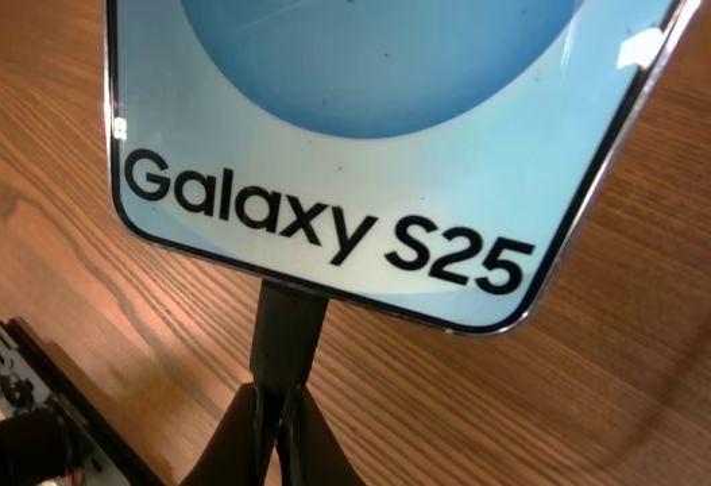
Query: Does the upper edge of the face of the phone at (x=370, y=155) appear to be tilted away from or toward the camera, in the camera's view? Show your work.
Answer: Normal (right, down, forward): [-0.12, 0.37, -0.92]
Result: Toward.
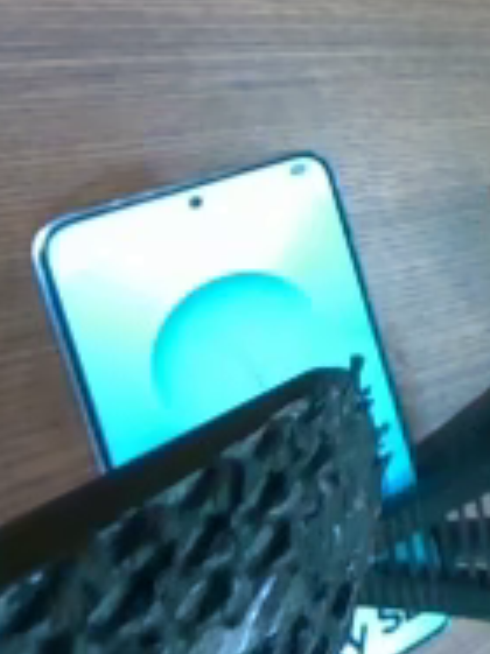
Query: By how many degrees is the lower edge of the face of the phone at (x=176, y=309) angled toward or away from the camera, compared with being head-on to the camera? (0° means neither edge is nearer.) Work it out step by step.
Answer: Normal (right, down, forward): [0.60, -0.03, -0.80]
Result: Toward by 2 degrees.
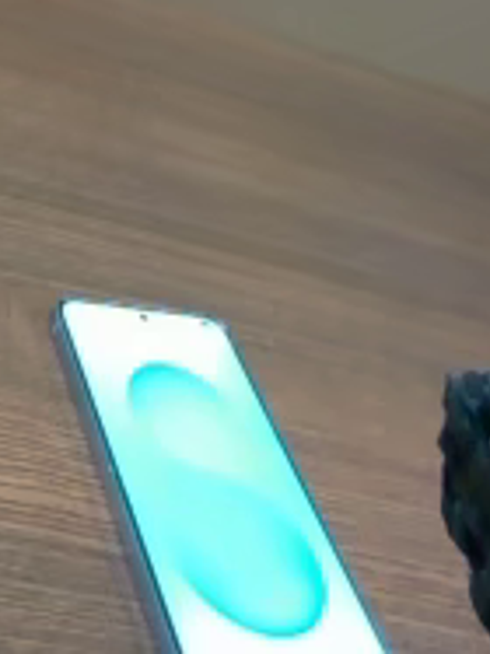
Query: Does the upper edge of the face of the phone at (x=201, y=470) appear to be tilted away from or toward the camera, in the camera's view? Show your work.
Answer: Normal (right, down, forward): [0.48, -0.68, -0.56]
Result: Away.
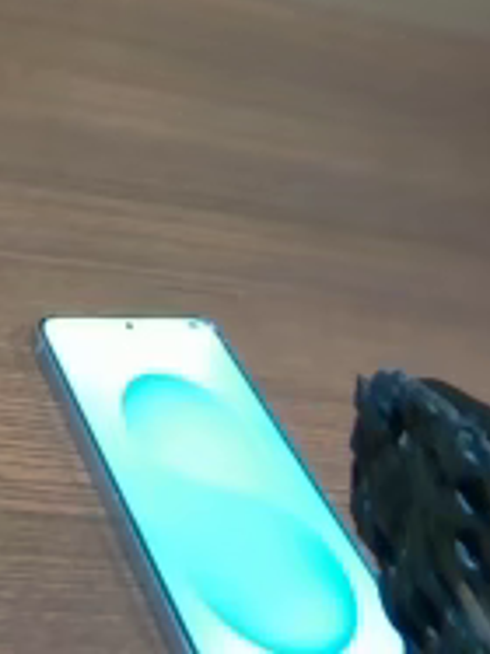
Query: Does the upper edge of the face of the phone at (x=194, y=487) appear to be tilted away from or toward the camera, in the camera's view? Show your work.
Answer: Normal (right, down, forward): [0.41, -0.69, -0.60]
Result: Away.
